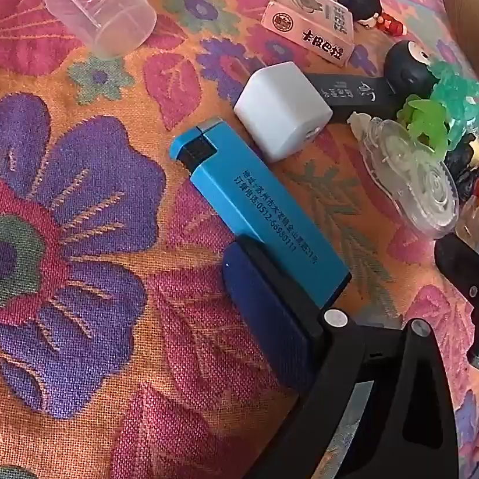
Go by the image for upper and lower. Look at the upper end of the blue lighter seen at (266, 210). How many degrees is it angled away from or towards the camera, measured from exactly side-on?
3° towards
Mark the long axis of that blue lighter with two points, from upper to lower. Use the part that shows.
(186, 127) and (340, 295)
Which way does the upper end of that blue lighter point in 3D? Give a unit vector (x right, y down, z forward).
(-0.68, -0.73, -0.05)
